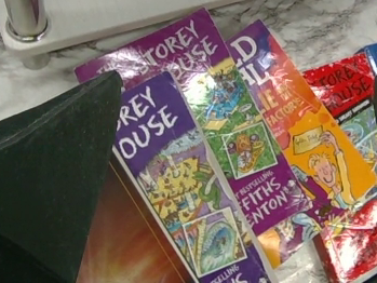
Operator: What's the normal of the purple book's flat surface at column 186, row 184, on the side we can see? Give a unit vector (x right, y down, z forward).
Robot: (-0.16, -0.01, -0.99)
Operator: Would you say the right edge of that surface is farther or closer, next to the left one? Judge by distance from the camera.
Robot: Closer
